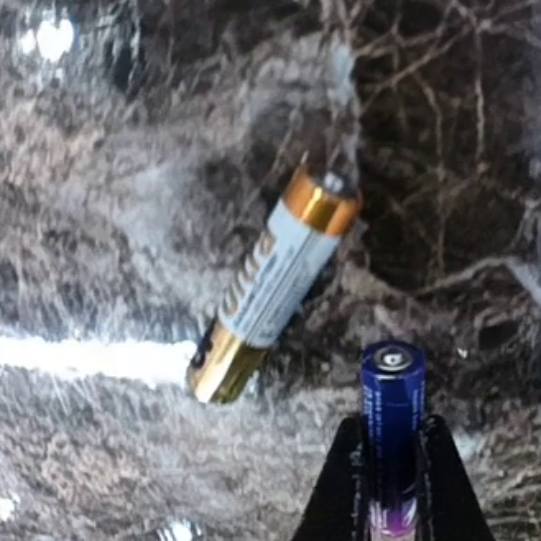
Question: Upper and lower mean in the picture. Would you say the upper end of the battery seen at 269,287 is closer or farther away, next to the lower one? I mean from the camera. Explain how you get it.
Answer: Ends: upper 339,175; lower 200,400
Axis, lower to upper (right, down, forward): x=0.46, y=-0.75, z=-0.48
Result: closer

